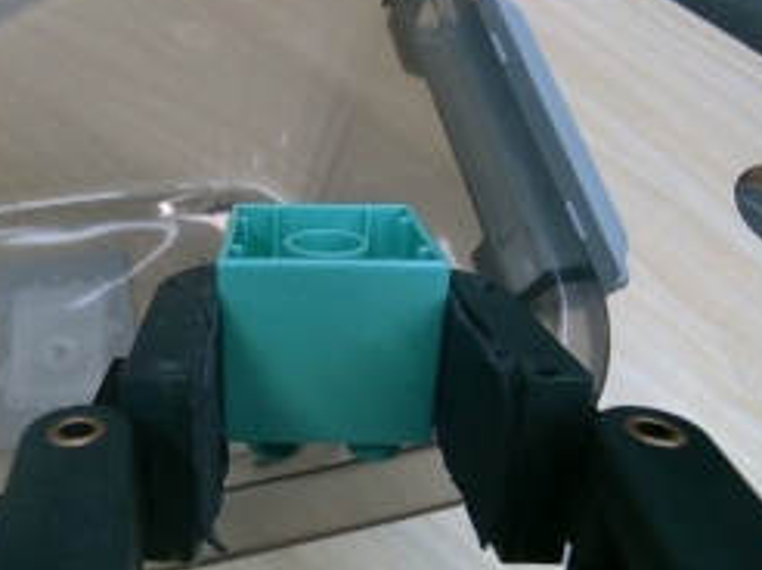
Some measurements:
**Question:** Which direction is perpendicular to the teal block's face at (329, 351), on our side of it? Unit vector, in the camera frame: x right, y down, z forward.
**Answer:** x=0.14, y=0.20, z=-0.97

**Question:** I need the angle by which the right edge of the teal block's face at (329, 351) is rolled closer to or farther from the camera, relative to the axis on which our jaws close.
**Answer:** 2° closer

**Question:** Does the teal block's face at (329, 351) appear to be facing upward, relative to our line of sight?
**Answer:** Nope

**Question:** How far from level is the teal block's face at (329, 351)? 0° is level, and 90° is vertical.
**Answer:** 37°

